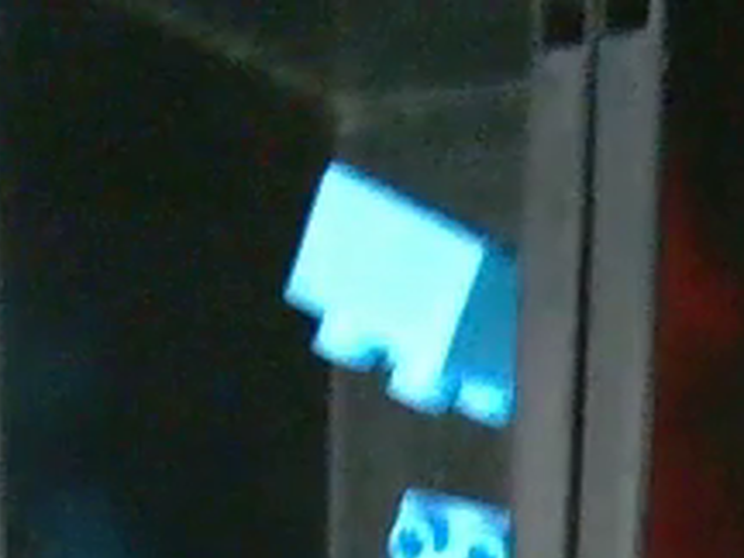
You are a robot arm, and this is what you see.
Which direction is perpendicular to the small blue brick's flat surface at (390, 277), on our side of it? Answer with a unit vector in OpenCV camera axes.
x=-0.59, y=-0.19, z=-0.78

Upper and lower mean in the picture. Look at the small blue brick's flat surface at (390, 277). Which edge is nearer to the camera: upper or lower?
the lower edge

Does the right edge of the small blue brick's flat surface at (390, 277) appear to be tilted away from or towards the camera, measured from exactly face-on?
towards the camera

